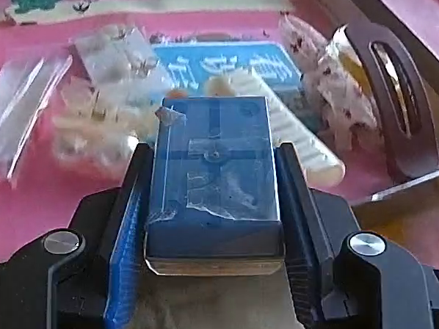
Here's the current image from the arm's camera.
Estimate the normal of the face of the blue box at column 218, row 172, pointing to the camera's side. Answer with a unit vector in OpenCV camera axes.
[0.08, -0.59, -0.80]

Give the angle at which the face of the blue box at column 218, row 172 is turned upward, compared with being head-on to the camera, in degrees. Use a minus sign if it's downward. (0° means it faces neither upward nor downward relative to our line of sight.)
35

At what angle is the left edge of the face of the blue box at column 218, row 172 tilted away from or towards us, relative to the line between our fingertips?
3° towards

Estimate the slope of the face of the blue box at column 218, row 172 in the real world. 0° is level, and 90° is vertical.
9°

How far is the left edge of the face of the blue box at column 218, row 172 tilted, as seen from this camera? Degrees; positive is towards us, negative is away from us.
6

